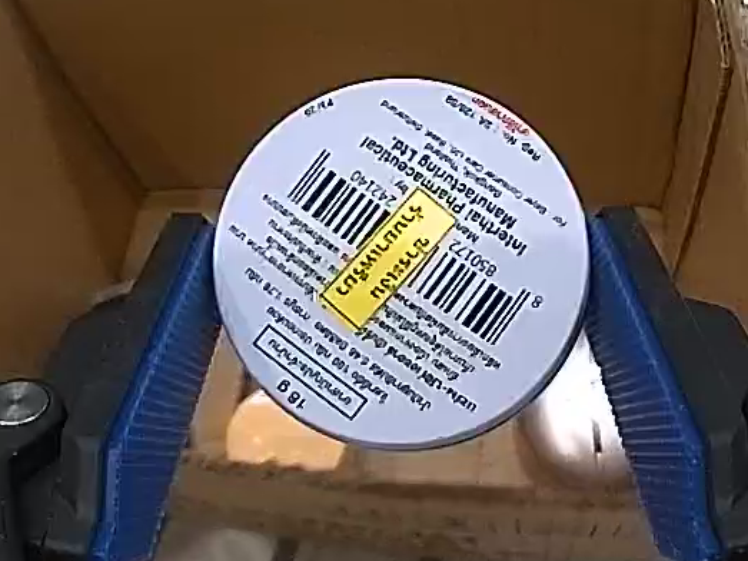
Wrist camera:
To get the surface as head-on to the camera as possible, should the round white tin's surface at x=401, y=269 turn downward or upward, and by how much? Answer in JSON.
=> {"turn": "down", "degrees": 7}
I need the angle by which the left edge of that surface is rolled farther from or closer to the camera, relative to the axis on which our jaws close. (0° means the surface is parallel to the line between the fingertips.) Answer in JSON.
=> {"direction": "farther", "degrees": 6}
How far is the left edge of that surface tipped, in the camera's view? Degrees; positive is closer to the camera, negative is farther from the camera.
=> -6
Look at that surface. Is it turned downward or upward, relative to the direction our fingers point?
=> up
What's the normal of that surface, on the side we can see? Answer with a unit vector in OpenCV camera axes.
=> x=-0.13, y=-0.11, z=-0.98
